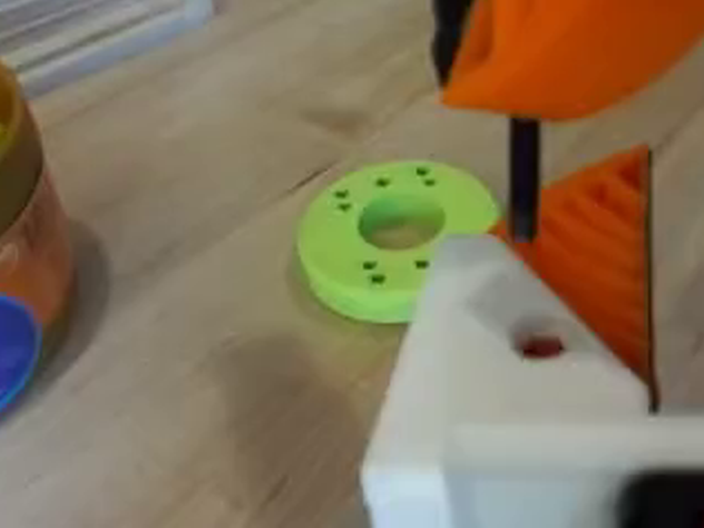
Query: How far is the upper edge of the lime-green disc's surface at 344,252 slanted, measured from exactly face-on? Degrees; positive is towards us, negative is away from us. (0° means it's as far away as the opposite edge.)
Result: -45
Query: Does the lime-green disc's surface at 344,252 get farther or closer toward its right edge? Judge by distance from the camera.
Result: closer
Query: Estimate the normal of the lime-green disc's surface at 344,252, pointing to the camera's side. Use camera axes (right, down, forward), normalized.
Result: (-0.14, -0.69, -0.71)
